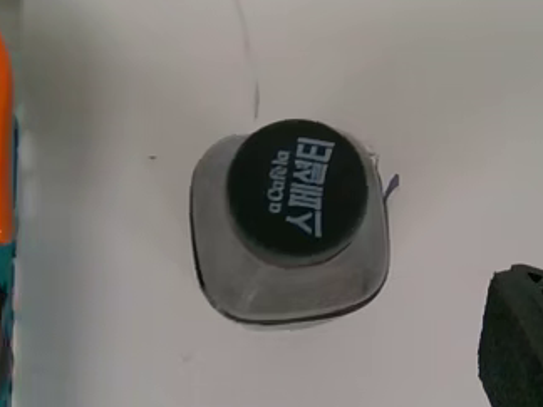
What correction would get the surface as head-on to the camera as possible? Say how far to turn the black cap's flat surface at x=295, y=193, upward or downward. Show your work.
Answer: Normal (right, down, forward): x=0.02, y=-0.23, z=-0.97
Result: Turn it 14 degrees downward
